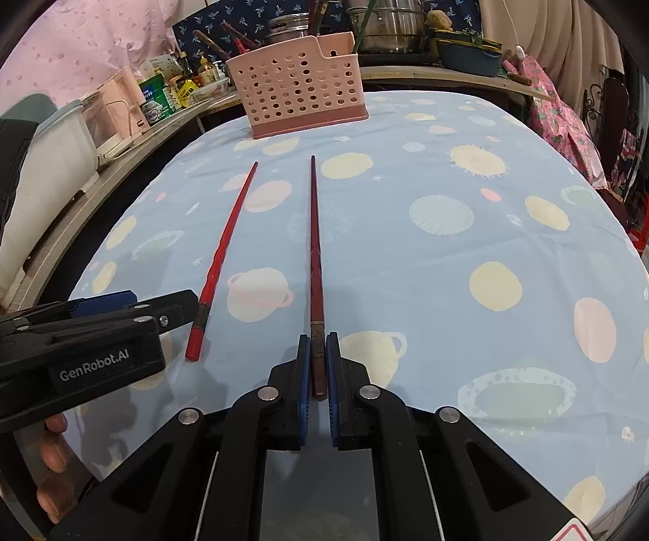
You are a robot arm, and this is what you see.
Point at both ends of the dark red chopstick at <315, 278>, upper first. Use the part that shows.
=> <312, 155> and <319, 400>
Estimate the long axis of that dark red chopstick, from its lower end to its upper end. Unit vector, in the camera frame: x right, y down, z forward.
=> (-0.04, -0.75, 0.66)
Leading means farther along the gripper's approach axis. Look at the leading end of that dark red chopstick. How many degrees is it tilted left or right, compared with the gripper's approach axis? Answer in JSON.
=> {"direction": "left", "degrees": 2}
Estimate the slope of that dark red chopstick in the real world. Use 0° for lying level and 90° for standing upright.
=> 1°
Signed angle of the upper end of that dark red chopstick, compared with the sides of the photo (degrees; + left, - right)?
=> 2
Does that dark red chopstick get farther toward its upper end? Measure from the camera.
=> yes
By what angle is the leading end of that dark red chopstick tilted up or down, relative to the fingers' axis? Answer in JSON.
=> {"direction": "up", "degrees": 36}
